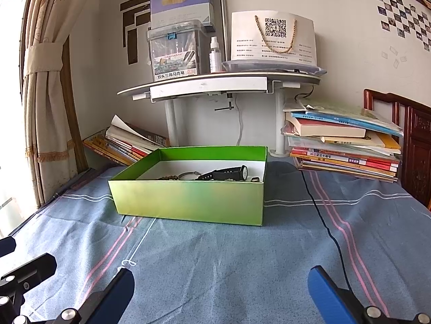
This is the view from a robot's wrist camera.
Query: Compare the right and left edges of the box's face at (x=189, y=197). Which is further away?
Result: Left
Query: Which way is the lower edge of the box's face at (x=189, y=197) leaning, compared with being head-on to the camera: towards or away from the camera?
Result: Away
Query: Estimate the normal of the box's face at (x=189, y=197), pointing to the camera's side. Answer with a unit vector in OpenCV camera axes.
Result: (-0.25, 0.33, -0.91)
